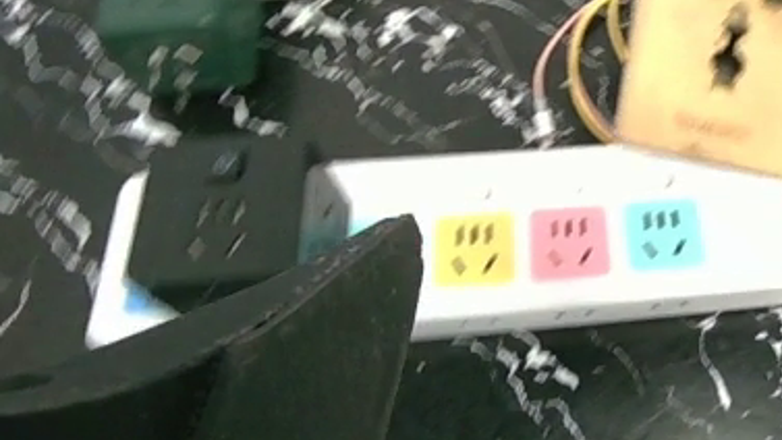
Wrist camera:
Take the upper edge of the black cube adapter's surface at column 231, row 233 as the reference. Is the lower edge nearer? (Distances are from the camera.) yes
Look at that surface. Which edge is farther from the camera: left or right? the left edge
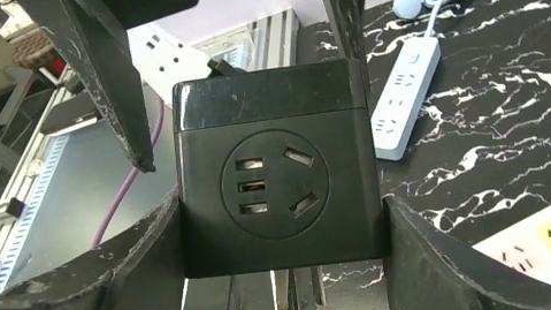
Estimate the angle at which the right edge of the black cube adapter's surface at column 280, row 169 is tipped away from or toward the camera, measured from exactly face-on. 6° toward the camera
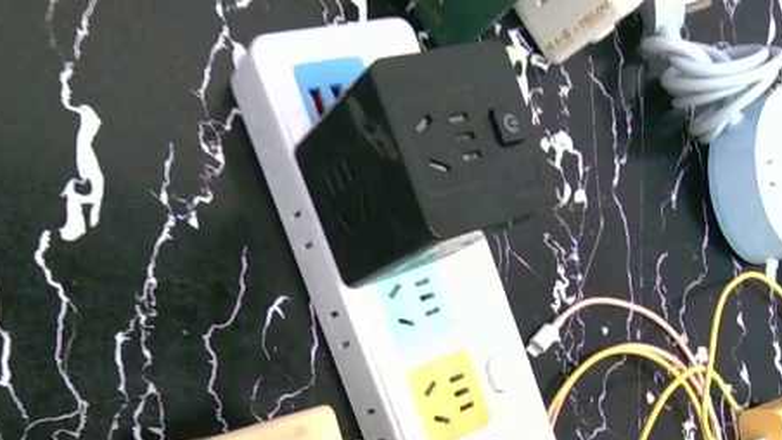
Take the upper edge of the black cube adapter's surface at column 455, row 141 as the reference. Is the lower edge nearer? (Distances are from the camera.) yes
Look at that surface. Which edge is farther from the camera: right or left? the right edge
